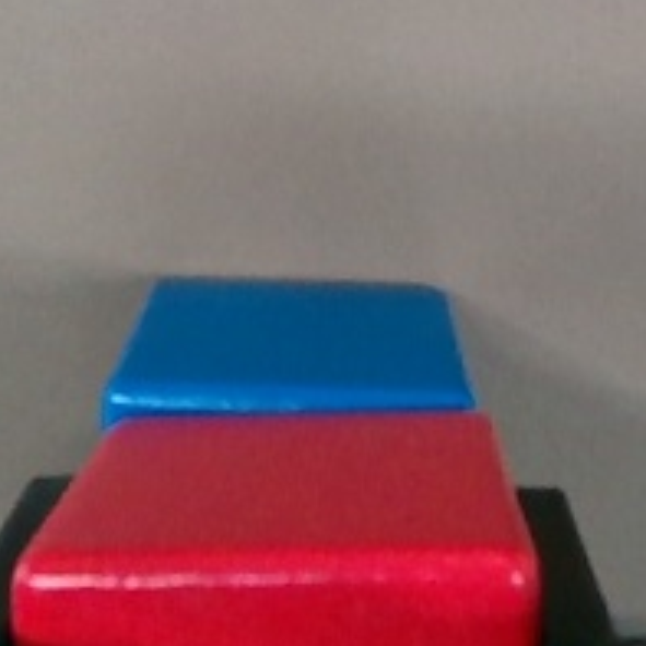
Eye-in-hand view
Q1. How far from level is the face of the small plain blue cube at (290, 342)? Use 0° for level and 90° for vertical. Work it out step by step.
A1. Normal (right, down, forward): [0.03, -0.93, -0.38]
Up: [0.00, 0.32, -0.95]
Result: 86 degrees

